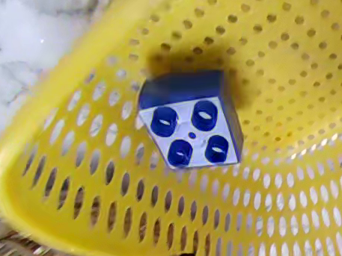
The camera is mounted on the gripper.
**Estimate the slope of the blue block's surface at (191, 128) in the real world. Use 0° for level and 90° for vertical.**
14°.

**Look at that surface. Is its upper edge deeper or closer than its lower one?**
Closer.

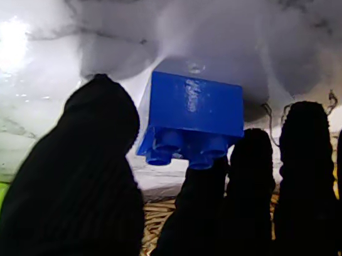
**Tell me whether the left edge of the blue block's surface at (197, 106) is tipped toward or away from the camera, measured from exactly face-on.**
Toward.

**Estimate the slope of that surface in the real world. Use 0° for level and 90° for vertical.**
88°.

